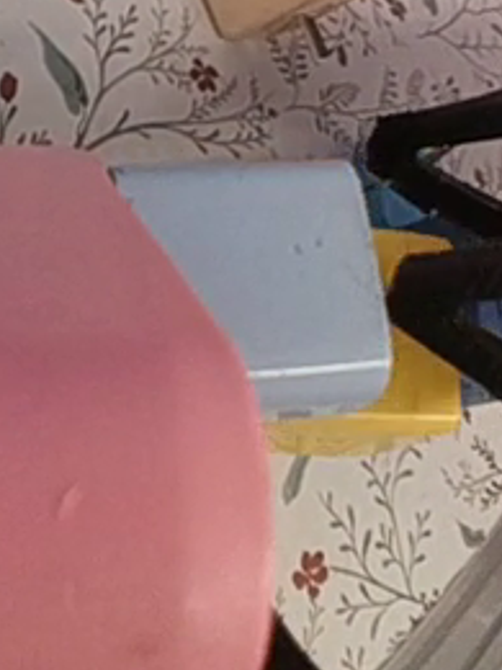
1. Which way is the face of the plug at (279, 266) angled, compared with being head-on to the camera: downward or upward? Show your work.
Normal (right, down, forward): [0.28, -0.29, -0.91]
Result: Up.
